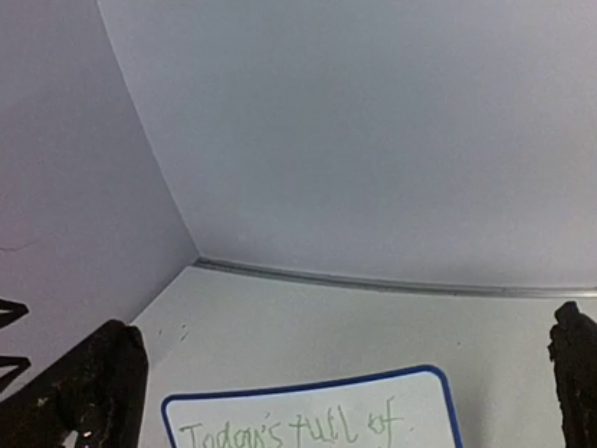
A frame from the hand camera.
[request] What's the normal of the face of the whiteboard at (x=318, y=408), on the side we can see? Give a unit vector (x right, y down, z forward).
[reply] x=-0.26, y=0.01, z=-0.97
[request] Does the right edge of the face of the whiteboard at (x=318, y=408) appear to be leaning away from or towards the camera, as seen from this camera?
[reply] Towards
